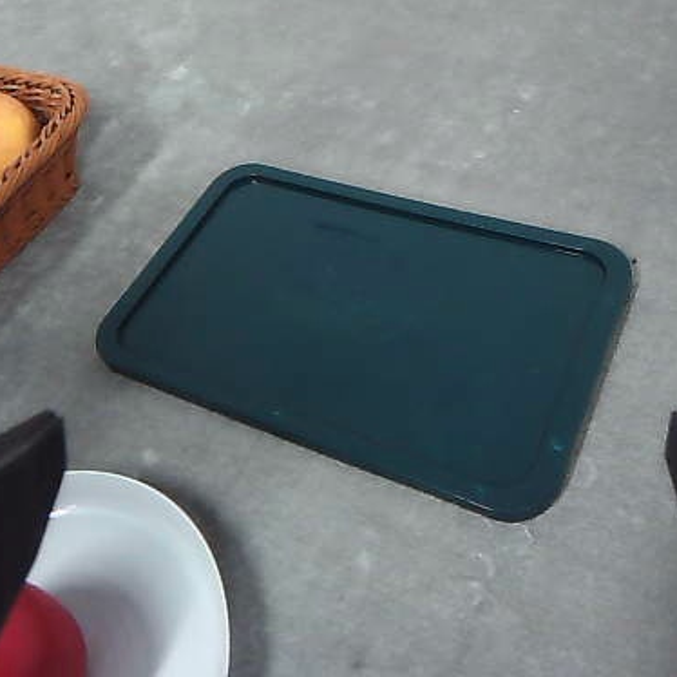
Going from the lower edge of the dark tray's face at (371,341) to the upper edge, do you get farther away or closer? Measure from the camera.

Farther away.

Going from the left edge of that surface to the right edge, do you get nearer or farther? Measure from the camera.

Nearer.

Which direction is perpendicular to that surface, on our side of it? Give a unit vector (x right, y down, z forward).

(-0.20, -0.57, -0.79)

